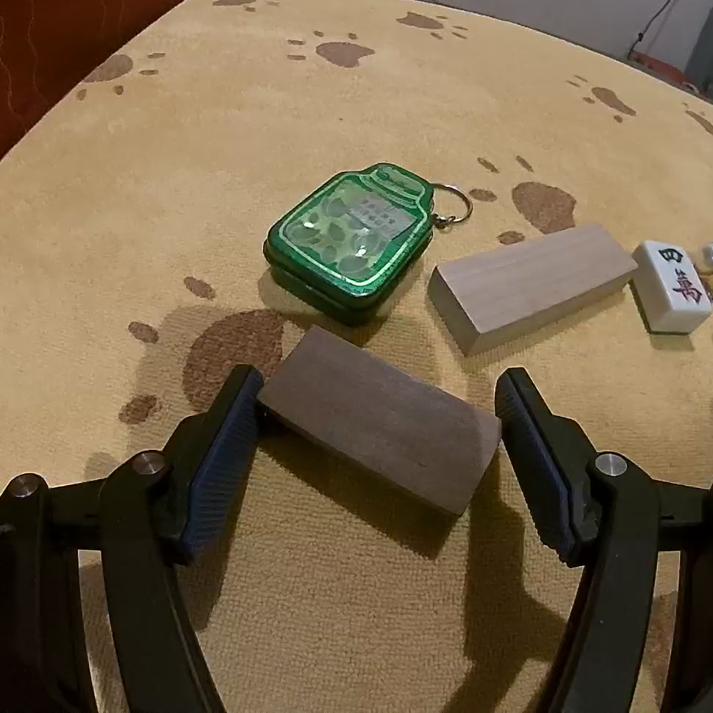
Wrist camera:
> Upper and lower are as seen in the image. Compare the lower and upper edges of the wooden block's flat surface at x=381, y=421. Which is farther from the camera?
upper
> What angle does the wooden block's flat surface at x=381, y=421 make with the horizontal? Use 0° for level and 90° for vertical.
9 degrees
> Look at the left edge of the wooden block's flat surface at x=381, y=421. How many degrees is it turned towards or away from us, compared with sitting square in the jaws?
0 degrees
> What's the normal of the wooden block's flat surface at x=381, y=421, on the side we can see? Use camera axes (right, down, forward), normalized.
x=-0.02, y=-0.47, z=-0.88
